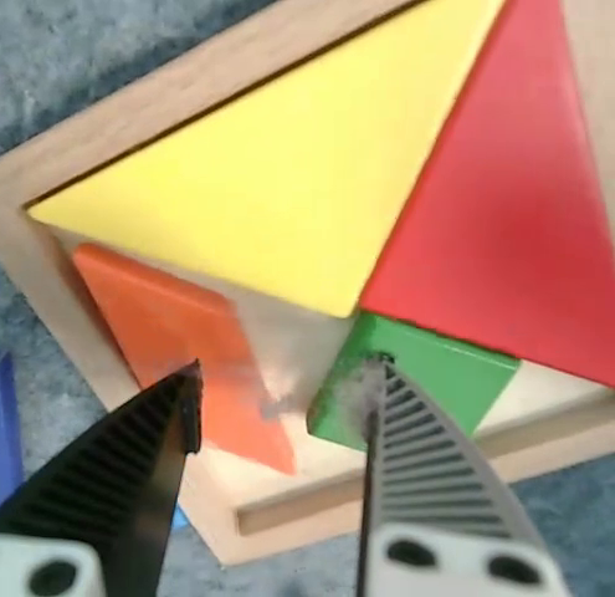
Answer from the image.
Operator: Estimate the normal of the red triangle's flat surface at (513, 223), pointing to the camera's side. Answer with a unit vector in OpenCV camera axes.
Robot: x=0.11, y=0.45, z=-0.89
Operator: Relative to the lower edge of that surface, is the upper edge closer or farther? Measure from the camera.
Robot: closer
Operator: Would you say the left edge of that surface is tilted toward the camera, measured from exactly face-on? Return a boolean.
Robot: true
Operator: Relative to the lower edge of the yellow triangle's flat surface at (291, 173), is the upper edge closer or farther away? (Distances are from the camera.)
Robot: closer
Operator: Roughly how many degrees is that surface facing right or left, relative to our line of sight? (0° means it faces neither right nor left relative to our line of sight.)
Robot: right by 4 degrees
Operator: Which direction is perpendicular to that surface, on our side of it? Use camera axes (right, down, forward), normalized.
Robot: x=0.08, y=0.45, z=-0.89
